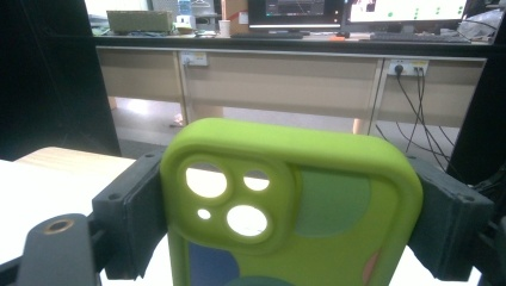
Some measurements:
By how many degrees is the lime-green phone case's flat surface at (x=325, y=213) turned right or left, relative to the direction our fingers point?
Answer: 7° left
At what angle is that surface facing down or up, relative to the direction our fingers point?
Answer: 2° down
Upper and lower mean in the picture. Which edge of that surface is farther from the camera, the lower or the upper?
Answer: the lower edge
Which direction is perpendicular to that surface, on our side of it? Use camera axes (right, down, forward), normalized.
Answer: x=-0.12, y=0.33, z=-0.94
